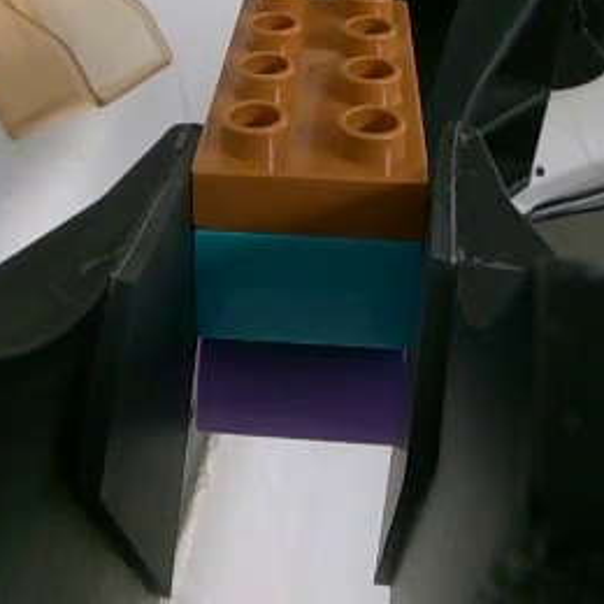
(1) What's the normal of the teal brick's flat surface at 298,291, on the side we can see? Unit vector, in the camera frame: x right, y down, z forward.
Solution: [0.00, 0.62, -0.79]
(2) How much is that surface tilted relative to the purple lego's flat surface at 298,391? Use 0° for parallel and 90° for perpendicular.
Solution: 9 degrees
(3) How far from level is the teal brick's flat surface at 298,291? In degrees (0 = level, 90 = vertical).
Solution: 76 degrees
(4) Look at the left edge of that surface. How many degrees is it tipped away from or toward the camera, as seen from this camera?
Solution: 0 degrees
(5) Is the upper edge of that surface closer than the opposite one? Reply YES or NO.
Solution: YES
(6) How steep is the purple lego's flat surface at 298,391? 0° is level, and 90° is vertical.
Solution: 69 degrees
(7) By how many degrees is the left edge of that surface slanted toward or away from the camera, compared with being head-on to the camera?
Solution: toward the camera by 3 degrees
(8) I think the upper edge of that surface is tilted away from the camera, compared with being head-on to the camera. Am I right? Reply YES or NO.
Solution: NO
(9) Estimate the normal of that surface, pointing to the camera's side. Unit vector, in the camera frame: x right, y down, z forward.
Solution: [0.05, 0.48, -0.87]
